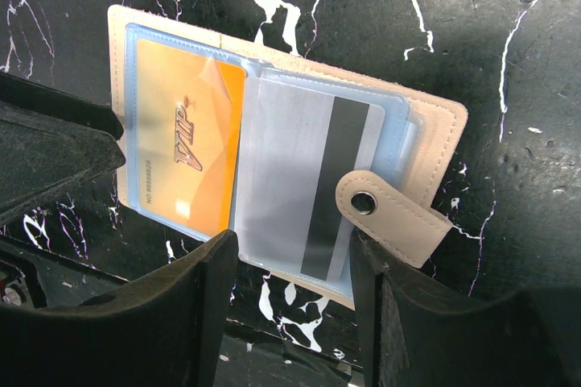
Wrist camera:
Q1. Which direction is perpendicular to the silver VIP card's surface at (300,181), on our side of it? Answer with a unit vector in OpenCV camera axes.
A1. x=-0.39, y=0.39, z=-0.83

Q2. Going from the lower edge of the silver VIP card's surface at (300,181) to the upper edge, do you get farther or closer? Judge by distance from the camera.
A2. Closer

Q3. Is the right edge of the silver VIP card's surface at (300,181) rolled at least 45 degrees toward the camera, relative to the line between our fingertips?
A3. Nope

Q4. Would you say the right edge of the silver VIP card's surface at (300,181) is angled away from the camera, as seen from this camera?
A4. Nope

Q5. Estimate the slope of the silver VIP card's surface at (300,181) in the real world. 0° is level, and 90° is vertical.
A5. 3 degrees

